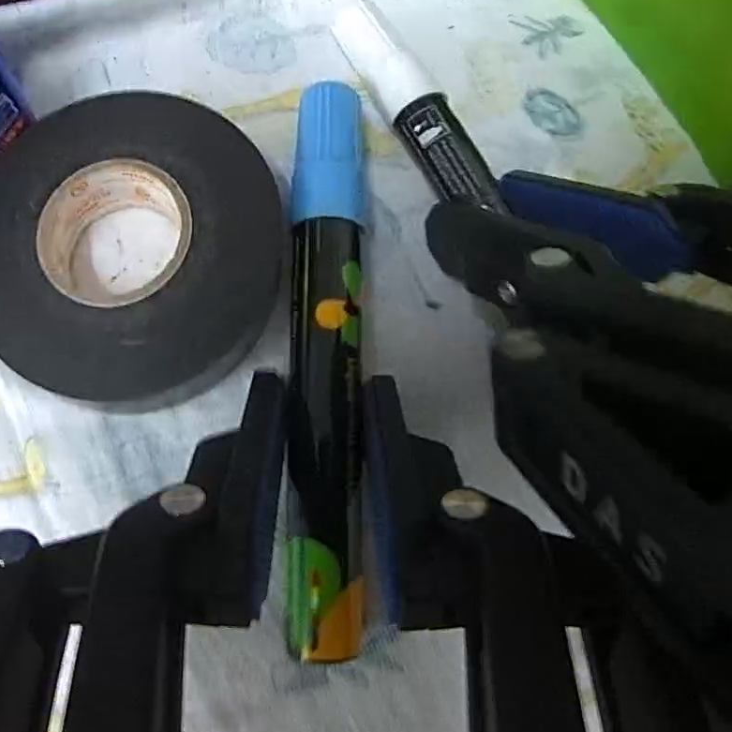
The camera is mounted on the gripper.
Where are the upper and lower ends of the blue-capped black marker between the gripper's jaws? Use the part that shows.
column 333, row 81 and column 319, row 664

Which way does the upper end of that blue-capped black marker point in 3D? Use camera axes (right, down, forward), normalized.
x=0.00, y=-0.98, z=0.22

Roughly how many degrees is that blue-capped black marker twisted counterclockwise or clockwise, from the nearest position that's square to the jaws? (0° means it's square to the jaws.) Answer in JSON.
{"direction": "clockwise", "degrees": 2}

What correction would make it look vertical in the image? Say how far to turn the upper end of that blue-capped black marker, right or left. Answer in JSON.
{"turn": "left", "degrees": 1}

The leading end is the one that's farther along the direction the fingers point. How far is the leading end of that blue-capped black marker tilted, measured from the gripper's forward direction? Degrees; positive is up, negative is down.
51

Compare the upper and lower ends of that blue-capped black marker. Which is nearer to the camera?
Lower

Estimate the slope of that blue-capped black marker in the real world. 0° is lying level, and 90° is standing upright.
0°

